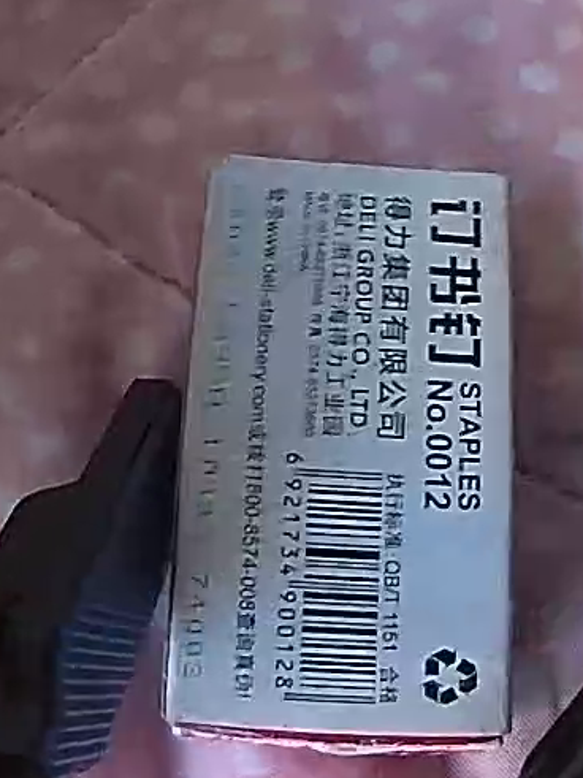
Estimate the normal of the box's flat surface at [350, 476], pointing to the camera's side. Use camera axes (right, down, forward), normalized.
(-0.02, -0.21, -0.98)
